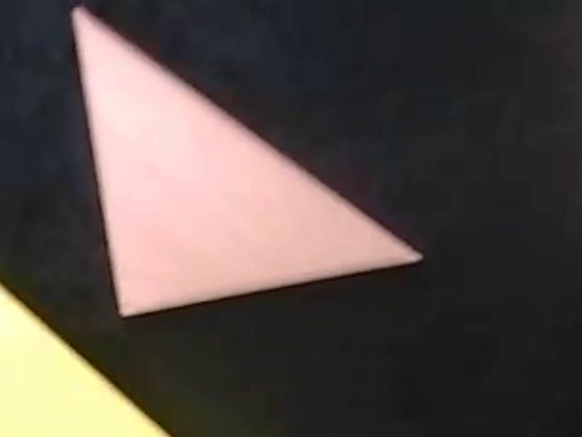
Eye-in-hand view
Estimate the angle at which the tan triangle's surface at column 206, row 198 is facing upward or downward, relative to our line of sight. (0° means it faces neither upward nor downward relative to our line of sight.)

0°

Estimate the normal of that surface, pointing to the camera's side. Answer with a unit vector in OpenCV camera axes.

x=0.20, y=0.03, z=-0.98

